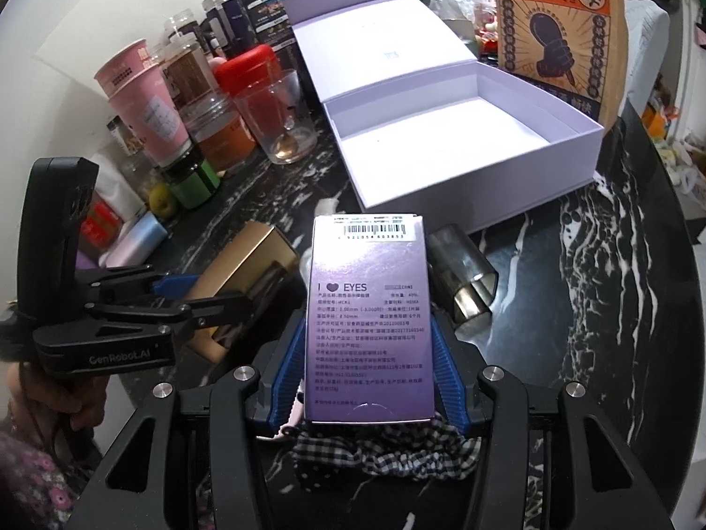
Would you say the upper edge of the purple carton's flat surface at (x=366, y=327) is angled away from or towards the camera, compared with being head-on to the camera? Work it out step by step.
Normal (right, down, forward): (-0.07, -0.36, -0.93)
Result: Away

